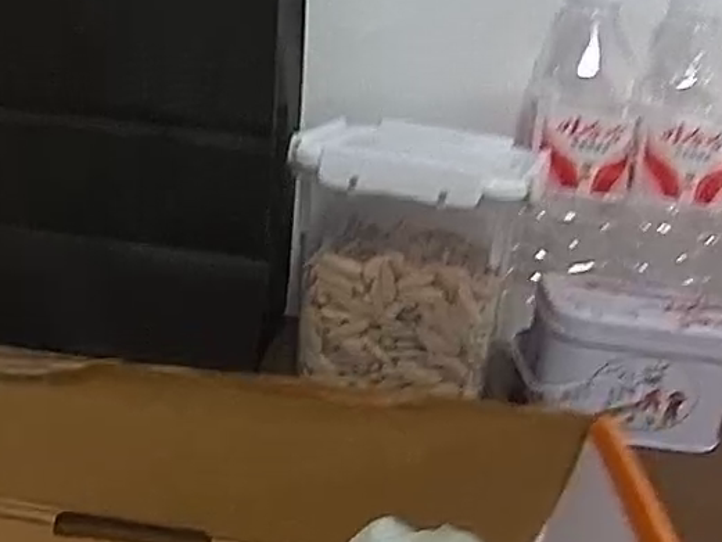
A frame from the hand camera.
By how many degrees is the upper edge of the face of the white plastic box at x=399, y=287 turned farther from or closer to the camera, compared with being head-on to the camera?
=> 16 degrees closer to the camera.
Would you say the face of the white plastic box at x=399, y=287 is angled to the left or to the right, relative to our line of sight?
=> To the left.
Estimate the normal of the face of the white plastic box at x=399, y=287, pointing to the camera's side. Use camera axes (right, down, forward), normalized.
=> [-0.20, 0.25, -0.95]
